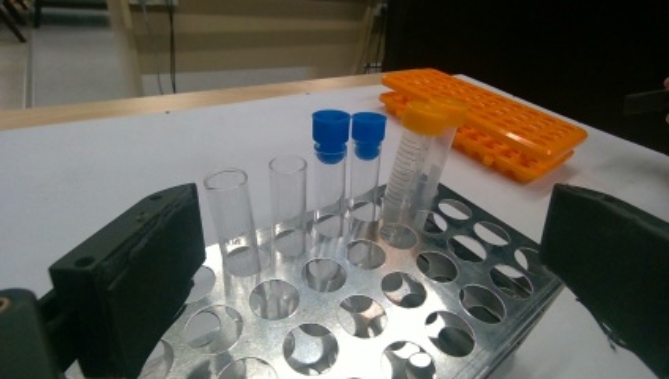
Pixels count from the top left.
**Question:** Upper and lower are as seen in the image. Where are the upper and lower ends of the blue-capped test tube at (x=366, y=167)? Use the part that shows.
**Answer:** (x=368, y=112) and (x=364, y=220)

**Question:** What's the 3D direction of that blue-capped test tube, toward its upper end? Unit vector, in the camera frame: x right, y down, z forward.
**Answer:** [-0.03, -0.75, -0.66]

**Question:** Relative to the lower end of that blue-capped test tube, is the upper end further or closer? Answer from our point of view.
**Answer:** closer

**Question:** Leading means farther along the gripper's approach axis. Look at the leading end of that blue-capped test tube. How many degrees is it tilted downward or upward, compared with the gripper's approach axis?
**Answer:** down by 66°

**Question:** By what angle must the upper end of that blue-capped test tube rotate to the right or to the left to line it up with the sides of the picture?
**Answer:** turn it left by 2°

